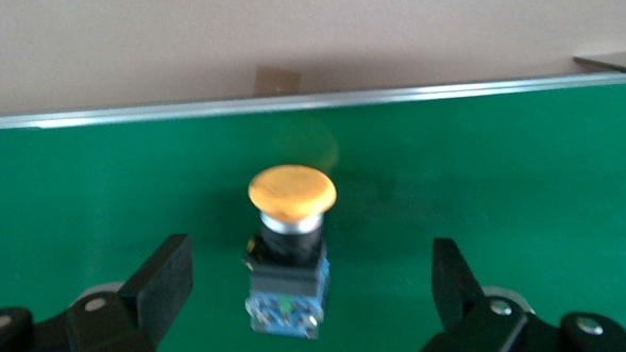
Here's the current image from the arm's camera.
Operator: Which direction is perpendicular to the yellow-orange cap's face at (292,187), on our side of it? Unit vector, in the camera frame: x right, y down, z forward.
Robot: [0.01, -0.86, -0.52]
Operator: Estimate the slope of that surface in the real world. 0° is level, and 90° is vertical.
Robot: 83°
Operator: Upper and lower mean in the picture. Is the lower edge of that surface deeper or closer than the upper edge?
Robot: closer
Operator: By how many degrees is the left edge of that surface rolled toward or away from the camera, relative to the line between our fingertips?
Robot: toward by 3°
